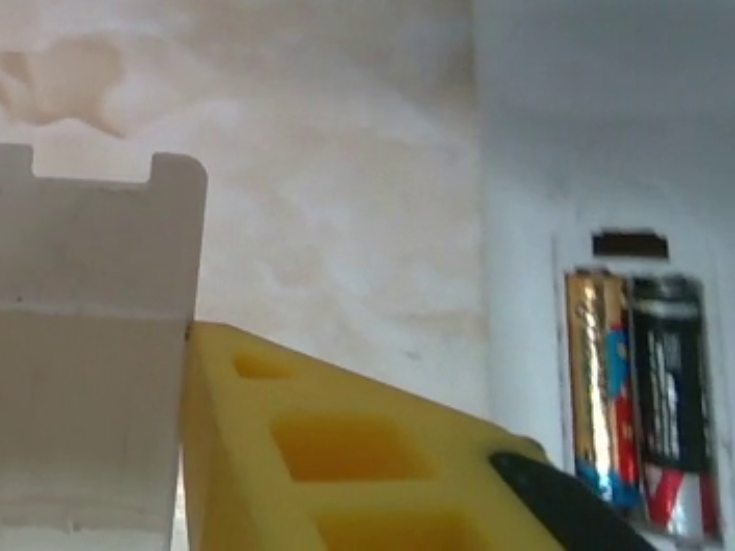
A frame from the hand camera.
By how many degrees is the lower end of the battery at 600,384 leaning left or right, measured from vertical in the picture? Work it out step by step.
Ends: lower 606,508; upper 595,270
Result: 3° right

